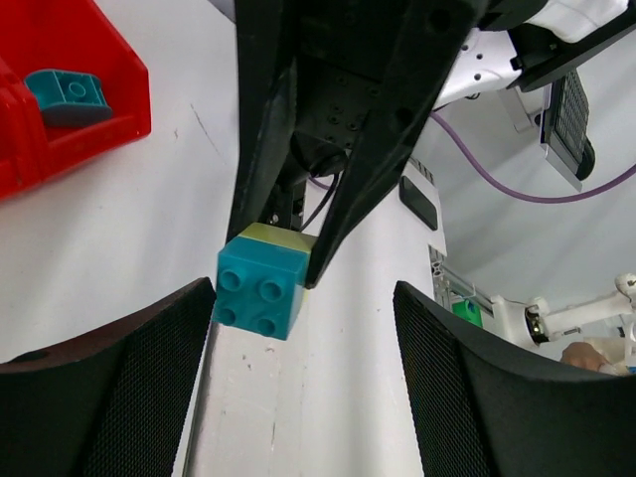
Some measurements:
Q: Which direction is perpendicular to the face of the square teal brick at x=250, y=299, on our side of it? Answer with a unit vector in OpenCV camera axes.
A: [-0.08, 0.22, -0.97]
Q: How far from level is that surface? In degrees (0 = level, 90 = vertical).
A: 63 degrees
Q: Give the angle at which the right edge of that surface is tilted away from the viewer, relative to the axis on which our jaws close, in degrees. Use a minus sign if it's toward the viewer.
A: -4
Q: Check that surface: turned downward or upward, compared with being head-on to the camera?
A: Down
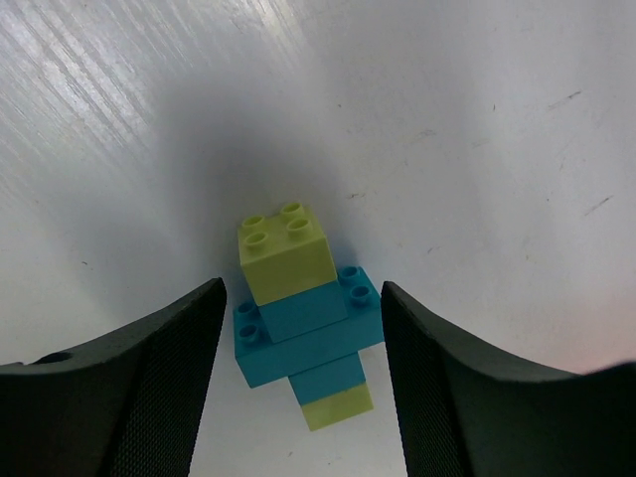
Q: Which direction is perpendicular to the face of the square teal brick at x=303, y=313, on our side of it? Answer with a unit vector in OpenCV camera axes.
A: [0.18, 0.43, -0.88]
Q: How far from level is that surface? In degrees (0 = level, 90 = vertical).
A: 2 degrees
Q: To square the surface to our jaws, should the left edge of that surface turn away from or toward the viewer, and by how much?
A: Turn it away from the viewer by 11 degrees
